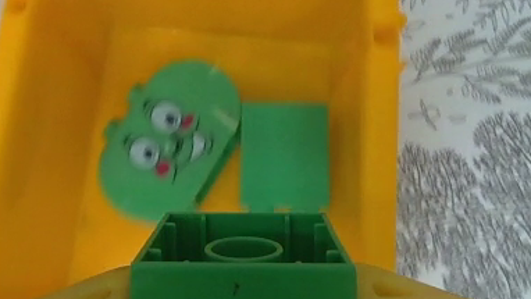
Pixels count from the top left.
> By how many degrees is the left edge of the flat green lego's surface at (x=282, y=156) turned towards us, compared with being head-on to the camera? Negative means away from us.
2
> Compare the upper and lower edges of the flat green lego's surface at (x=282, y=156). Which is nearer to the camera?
the lower edge
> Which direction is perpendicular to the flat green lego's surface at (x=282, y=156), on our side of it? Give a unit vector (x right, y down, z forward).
(0.00, -0.17, -0.99)
